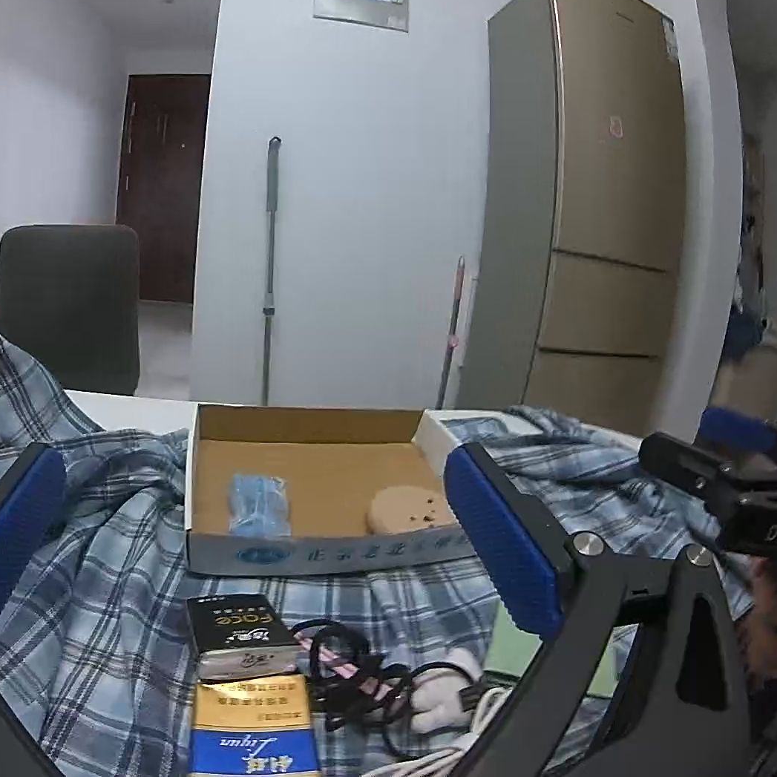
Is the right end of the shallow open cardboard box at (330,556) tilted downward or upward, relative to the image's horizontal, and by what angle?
3 degrees up.
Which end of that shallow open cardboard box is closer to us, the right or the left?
Left.
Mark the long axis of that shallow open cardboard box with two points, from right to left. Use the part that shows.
(474,540) and (184,556)
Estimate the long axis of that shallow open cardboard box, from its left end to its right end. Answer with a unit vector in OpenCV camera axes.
(0.92, 0.02, 0.39)
